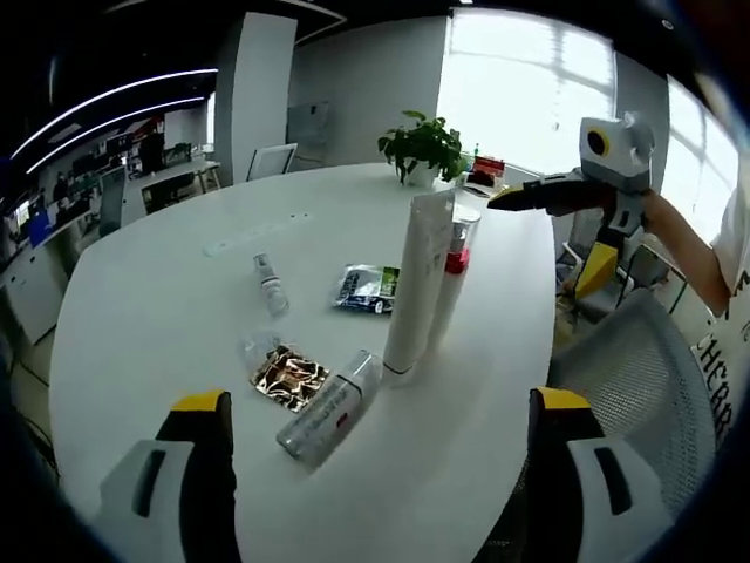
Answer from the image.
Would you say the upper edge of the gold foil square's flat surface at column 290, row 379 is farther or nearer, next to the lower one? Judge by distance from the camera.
farther

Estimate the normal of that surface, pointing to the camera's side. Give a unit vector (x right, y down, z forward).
x=0.13, y=-0.80, z=-0.58

